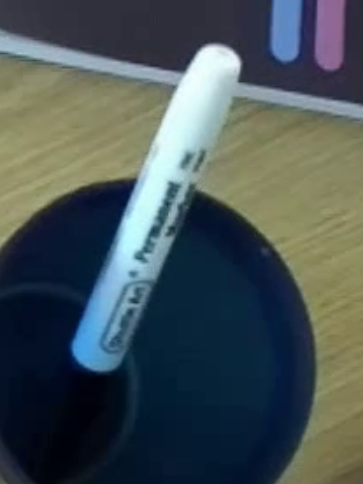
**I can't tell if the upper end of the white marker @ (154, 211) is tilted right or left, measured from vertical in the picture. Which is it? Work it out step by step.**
Ends: upper (225, 45); lower (86, 370)
Result: right

